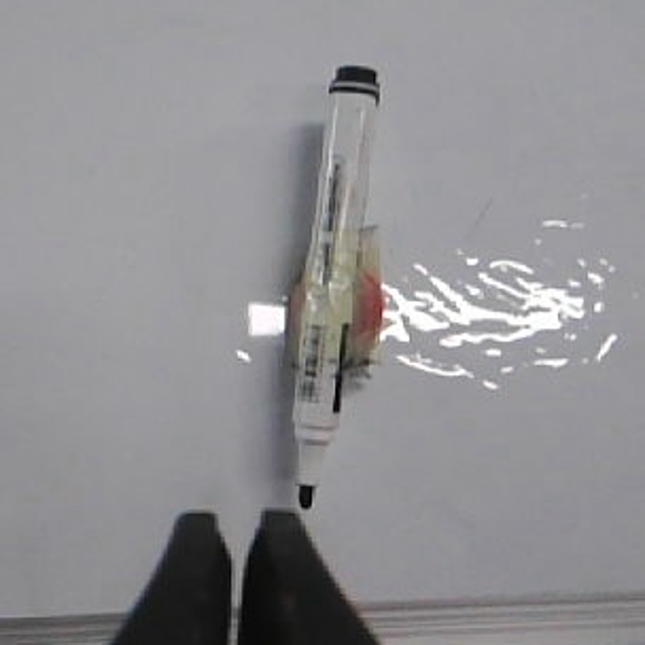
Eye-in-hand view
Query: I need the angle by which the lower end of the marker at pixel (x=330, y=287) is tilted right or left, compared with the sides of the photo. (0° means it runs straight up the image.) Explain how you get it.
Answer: Ends: lower (x=306, y=508); upper (x=355, y=66)
Result: 6° left
